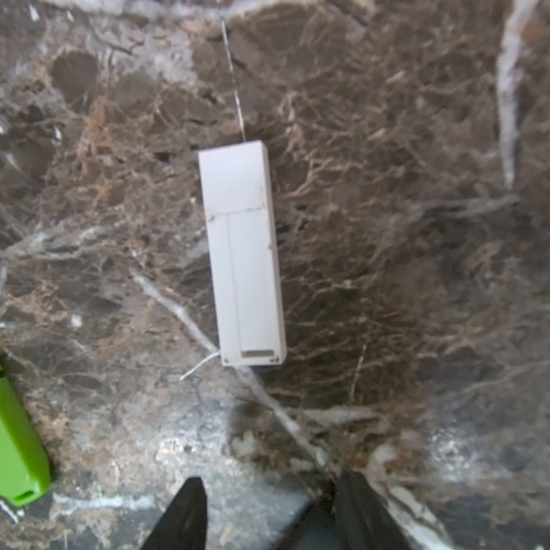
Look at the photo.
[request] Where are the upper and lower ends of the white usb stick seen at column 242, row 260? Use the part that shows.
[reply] column 227, row 144 and column 256, row 368
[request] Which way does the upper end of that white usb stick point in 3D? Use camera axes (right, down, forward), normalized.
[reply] [-0.13, -0.99, -0.05]
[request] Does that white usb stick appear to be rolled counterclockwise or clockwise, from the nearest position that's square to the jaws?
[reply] Counterclockwise.
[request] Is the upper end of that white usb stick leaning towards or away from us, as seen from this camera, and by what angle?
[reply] 0°.
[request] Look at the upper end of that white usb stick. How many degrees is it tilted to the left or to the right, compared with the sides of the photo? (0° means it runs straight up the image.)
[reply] To the left by 7°.
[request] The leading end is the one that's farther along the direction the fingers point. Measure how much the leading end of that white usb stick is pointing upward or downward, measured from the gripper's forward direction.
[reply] Upward by 70°.
